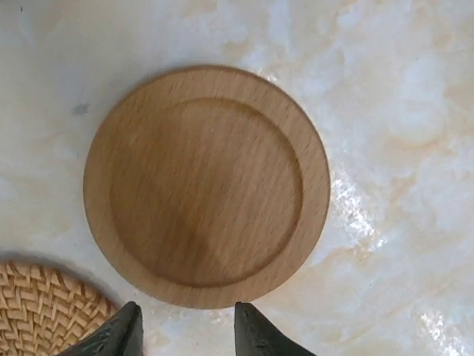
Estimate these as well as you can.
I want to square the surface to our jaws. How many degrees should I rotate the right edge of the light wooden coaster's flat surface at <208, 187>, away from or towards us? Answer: Turn it 1° towards us
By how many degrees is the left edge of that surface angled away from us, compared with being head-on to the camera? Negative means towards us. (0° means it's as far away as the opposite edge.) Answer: -3
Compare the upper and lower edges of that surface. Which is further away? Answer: The lower edge
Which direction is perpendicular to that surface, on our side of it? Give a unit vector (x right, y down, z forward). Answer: (0.11, 0.18, -0.98)
